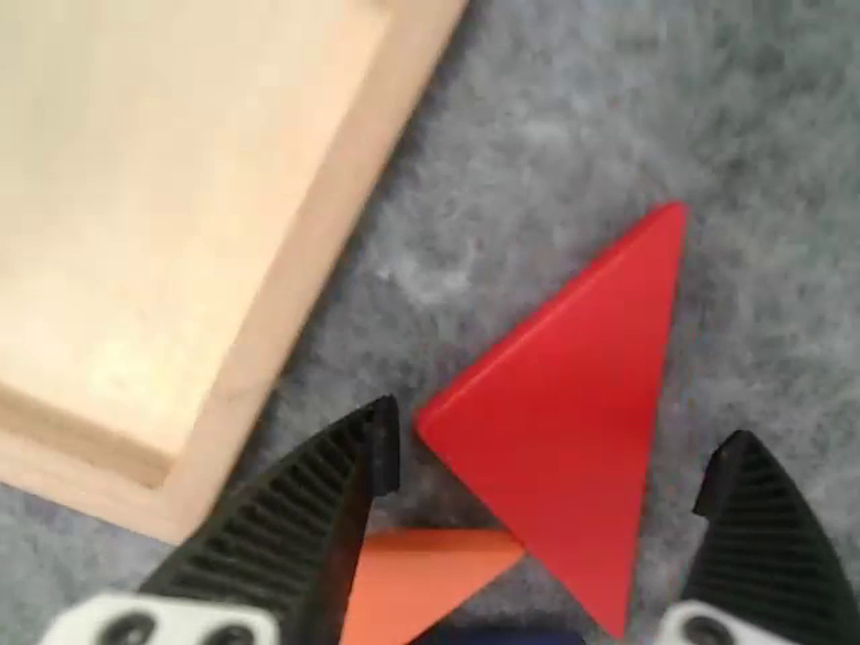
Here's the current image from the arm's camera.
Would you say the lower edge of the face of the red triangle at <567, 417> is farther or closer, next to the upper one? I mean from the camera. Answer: farther
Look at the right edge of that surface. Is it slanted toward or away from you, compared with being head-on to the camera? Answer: away
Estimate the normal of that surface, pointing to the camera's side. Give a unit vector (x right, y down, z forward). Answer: [0.07, 0.22, -0.97]
